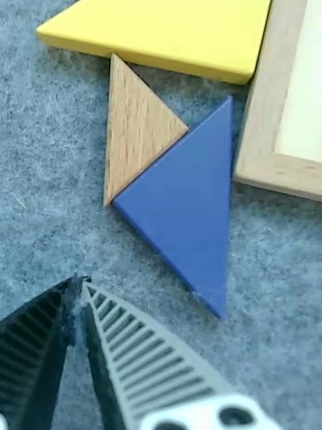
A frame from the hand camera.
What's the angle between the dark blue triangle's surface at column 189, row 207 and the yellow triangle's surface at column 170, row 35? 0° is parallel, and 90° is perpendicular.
2 degrees
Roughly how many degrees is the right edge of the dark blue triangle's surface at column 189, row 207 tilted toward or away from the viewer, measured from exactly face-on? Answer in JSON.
{"direction": "away", "degrees": 8}
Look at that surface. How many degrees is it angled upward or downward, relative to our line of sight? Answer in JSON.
{"direction": "up", "degrees": 7}
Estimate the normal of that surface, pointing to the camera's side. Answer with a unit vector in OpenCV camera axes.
x=0.07, y=-0.11, z=-0.99
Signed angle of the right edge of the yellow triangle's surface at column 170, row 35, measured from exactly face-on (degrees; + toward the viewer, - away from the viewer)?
-3
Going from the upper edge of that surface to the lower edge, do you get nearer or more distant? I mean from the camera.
Nearer
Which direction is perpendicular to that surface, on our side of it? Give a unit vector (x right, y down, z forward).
x=0.04, y=-0.10, z=-0.99
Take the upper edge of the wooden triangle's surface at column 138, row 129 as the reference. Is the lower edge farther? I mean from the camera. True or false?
False
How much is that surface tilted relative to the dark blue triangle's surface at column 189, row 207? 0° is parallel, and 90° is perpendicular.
2 degrees
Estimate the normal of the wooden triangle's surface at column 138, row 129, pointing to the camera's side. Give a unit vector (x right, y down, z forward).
x=0.04, y=-0.11, z=-0.99
